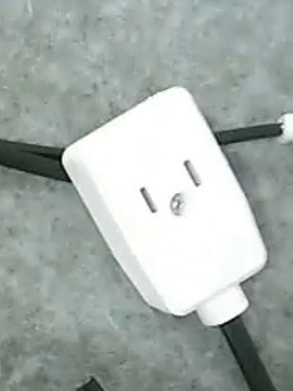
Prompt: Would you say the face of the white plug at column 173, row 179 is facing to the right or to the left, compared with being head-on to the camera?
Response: right

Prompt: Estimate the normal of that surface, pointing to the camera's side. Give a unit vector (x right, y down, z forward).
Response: x=0.35, y=0.00, z=-0.94

